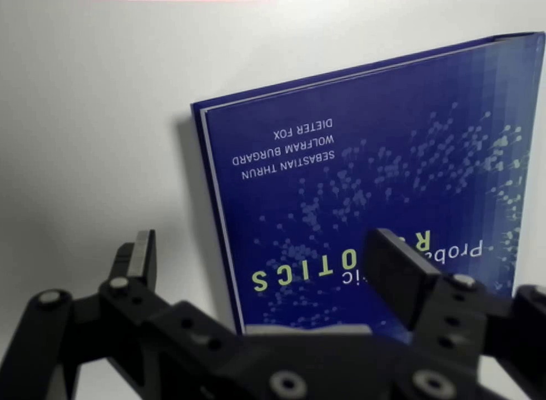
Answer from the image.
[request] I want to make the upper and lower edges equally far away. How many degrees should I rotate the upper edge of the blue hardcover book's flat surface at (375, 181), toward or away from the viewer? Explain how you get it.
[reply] Normal (right, down, forward): (0.32, 0.33, -0.89)
Result: Turn it 20° away from the viewer
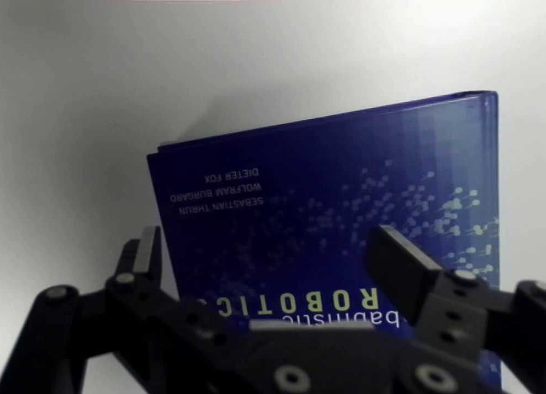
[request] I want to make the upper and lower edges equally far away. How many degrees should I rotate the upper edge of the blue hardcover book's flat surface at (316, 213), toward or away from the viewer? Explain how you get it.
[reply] Normal (right, down, forward): (0.00, 0.25, -0.97)
Result: Turn it 17° away from the viewer
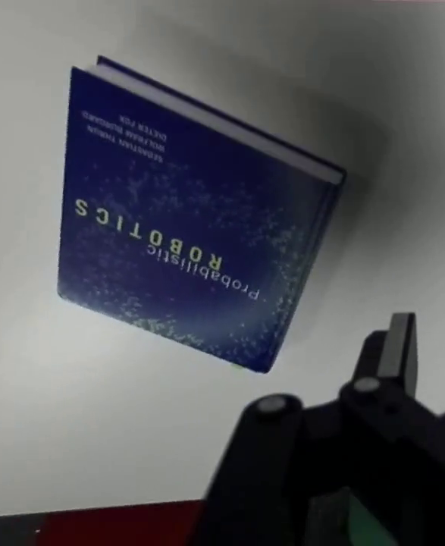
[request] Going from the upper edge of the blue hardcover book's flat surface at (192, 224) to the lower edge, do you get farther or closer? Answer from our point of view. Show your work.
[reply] Normal (right, down, forward): (-0.41, 0.52, -0.75)
Result: Farther
